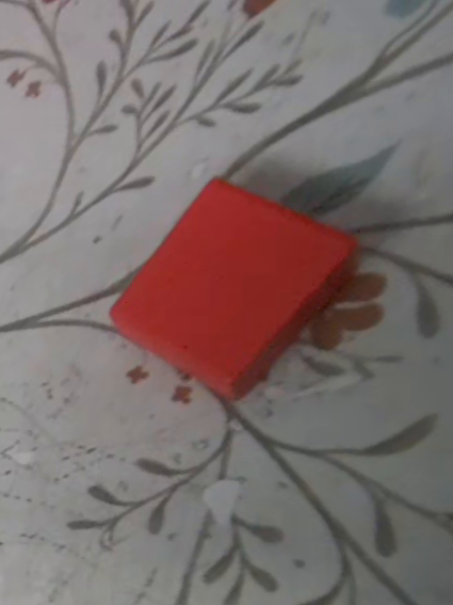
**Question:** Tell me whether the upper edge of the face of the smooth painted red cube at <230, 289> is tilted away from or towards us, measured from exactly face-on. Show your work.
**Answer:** Normal (right, down, forward): [-0.13, -0.34, -0.93]
Result: away from us

